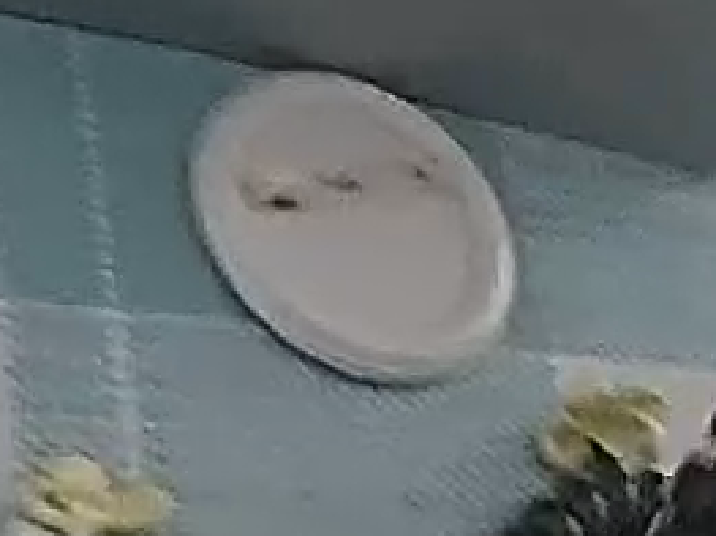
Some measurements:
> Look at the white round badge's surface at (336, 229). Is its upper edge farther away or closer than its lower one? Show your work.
Normal (right, down, forward): (0.47, -0.48, -0.74)
Result: Farther away
